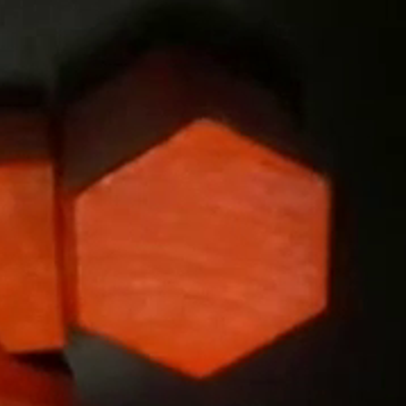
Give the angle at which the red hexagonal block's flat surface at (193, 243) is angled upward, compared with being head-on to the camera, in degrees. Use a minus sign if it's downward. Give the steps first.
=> Normal (right, down, forward): (0.10, 0.49, -0.87)
Result: -31
